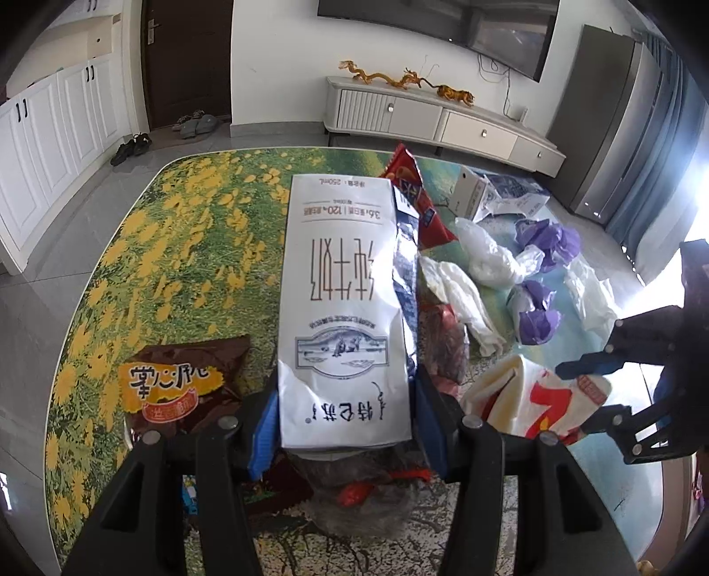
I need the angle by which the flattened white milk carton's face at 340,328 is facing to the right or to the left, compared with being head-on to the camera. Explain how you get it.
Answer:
Normal (right, down, forward): [0.13, -0.34, -0.93]
Result: 5° to the right
